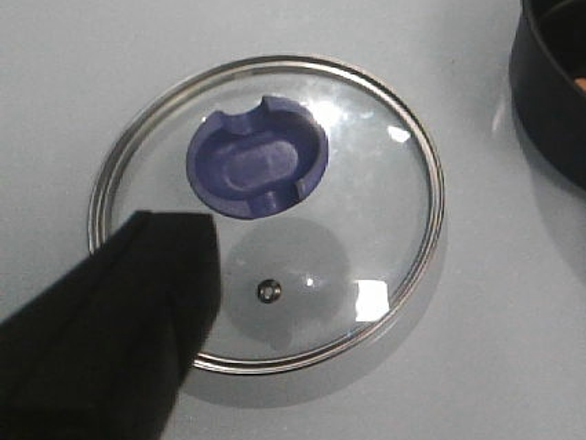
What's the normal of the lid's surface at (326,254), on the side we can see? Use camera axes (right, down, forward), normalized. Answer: [-0.14, -0.35, -0.93]
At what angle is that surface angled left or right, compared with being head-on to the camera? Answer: 6 degrees left
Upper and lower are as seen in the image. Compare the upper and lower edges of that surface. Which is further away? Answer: upper
